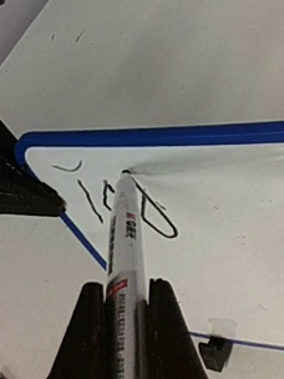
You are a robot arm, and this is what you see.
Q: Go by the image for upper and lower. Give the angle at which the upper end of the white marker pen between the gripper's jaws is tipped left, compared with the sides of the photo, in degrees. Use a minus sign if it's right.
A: 2
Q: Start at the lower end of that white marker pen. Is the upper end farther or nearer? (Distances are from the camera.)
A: farther
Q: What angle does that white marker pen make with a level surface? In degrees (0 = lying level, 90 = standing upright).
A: 31°
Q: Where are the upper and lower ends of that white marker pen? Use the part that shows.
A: <124, 172> and <130, 378>
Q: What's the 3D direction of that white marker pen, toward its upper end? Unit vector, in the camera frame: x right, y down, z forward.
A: (-0.05, -0.42, 0.91)
